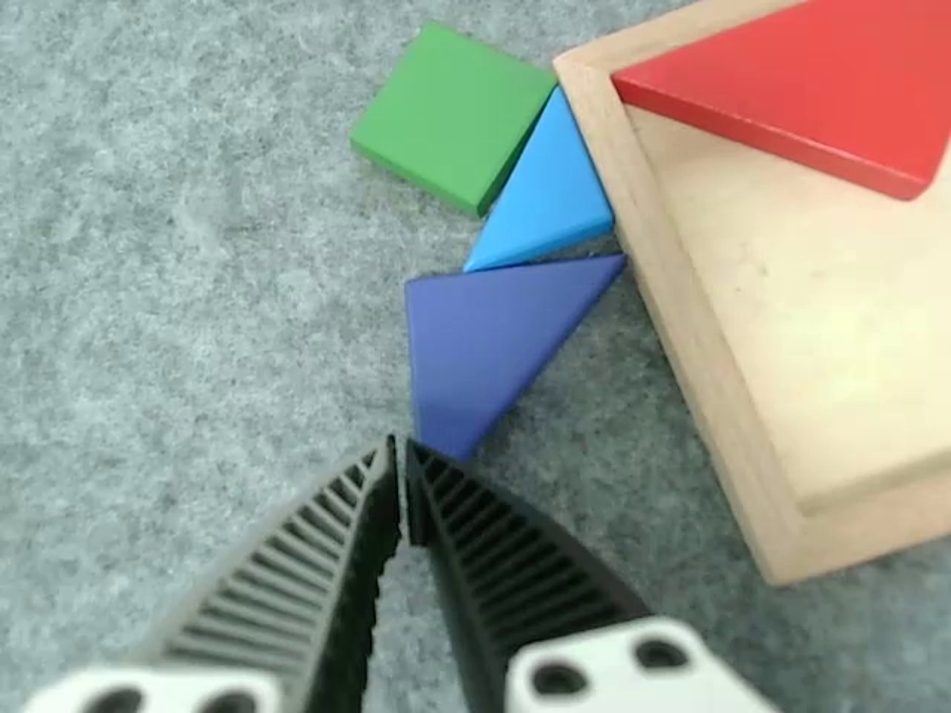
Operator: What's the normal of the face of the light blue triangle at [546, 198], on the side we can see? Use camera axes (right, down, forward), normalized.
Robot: x=-0.13, y=-0.22, z=-0.97
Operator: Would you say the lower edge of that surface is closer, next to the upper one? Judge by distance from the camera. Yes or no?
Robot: Yes
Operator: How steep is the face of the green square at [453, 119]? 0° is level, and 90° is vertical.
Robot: 1 degree
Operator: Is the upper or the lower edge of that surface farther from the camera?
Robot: The upper edge
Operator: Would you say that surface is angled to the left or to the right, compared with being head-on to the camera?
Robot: To the left
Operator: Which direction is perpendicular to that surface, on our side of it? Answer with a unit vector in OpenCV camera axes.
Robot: x=-0.11, y=-0.22, z=-0.97
